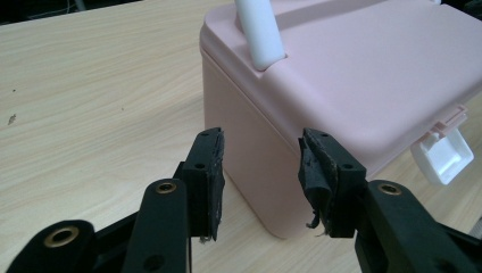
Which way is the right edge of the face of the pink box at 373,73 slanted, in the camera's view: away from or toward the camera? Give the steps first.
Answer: Normal (right, down, forward): x=0.13, y=-0.56, z=-0.82
Result: Away from the camera.
